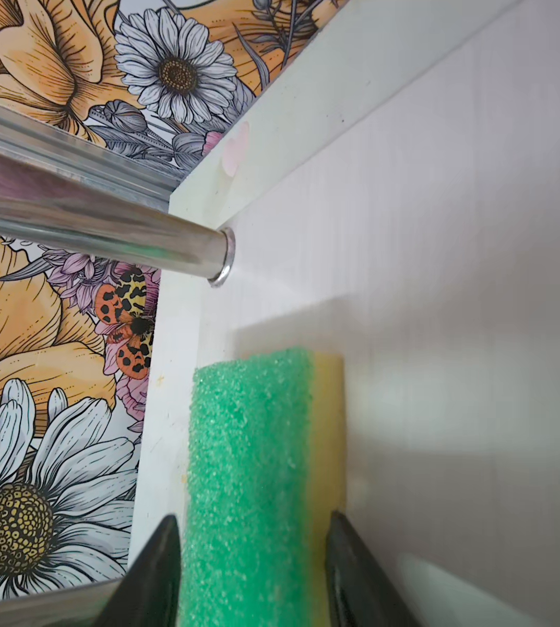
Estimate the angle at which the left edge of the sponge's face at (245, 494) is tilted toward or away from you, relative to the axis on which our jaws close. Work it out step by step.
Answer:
Normal (right, down, forward): [-0.75, -0.24, -0.62]
Line between the fingertips: [1.00, 0.00, 0.09]
Result: 53 deg away
